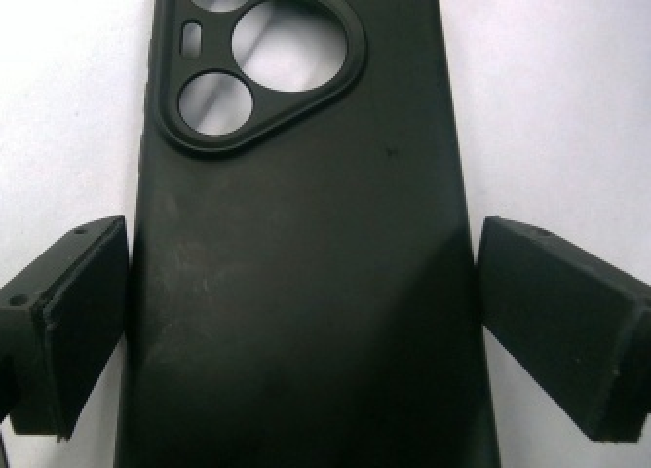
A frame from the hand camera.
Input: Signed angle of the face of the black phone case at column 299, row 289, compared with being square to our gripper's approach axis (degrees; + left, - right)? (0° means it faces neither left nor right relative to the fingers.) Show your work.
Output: Normal (right, down, forward): x=0.16, y=-0.24, z=-0.96
Fingers: x=-0.15, y=-0.30, z=0.94
Result: -1
